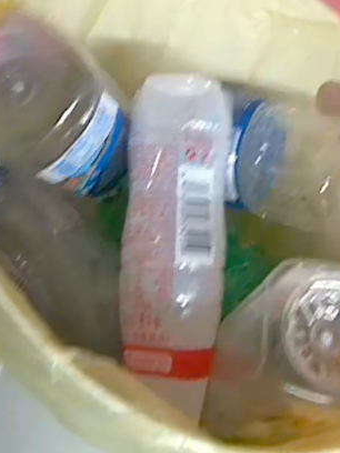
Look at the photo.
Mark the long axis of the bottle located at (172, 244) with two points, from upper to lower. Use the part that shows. (180, 75) and (165, 421)
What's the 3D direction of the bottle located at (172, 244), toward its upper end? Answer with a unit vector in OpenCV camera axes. (0.04, -0.99, 0.14)
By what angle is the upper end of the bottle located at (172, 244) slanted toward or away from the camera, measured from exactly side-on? 7 degrees away
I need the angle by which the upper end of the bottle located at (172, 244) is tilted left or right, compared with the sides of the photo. 2 degrees right
